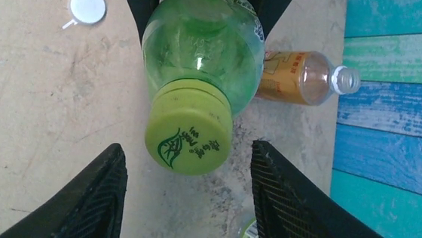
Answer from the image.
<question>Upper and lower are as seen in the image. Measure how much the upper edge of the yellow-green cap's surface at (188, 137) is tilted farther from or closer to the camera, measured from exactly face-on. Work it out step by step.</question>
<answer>Normal (right, down, forward): x=-0.02, y=0.60, z=-0.80
Result: 40° closer.</answer>
